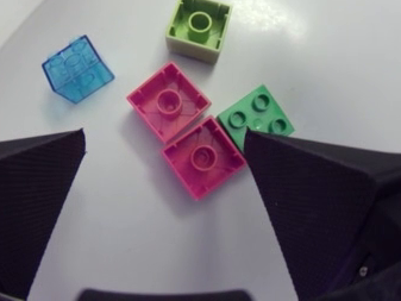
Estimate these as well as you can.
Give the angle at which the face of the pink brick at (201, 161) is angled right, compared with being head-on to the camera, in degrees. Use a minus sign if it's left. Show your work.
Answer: Normal (right, down, forward): x=0.08, y=-0.06, z=-0.99
Result: 5
